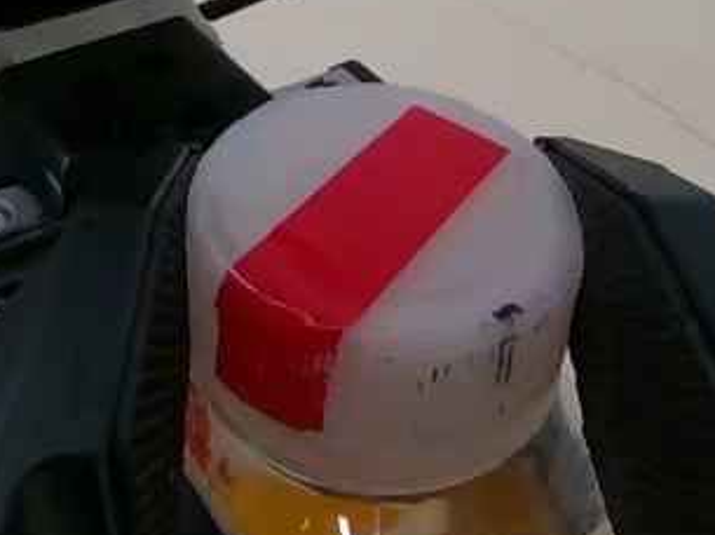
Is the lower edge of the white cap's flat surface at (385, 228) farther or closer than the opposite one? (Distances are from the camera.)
Closer.

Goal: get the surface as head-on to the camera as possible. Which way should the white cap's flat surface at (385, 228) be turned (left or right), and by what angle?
Turn it left by 5 degrees.

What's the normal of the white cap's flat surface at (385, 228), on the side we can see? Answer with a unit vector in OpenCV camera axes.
[0.05, -0.65, -0.76]

